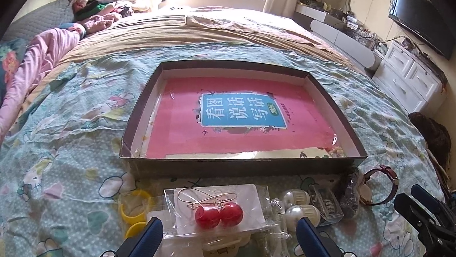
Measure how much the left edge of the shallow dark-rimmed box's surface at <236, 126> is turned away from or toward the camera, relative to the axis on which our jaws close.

toward the camera by 5 deg

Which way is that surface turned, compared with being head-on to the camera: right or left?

right

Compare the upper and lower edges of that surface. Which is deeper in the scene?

the upper edge

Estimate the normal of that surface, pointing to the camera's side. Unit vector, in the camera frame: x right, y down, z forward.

(0.10, -0.71, -0.69)

